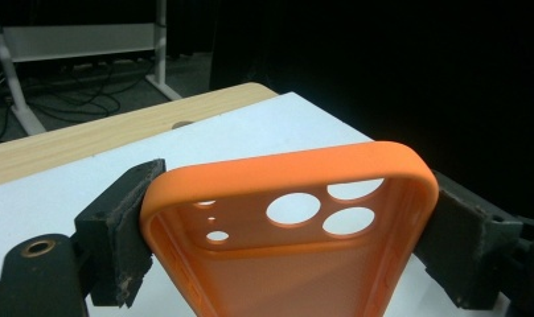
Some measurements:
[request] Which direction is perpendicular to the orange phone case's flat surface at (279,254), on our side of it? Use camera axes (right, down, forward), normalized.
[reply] [0.02, 0.62, -0.79]
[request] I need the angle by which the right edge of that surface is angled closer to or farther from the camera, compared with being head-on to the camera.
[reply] 5 degrees farther from the camera
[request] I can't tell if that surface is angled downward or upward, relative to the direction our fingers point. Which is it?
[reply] downward
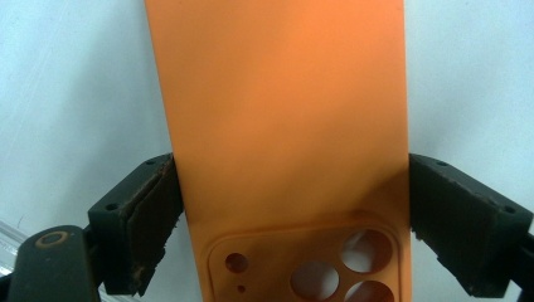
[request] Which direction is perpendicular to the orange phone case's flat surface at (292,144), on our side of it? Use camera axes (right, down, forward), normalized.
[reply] [-0.02, 0.16, -0.99]
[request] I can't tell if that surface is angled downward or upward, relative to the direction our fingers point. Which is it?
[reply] upward
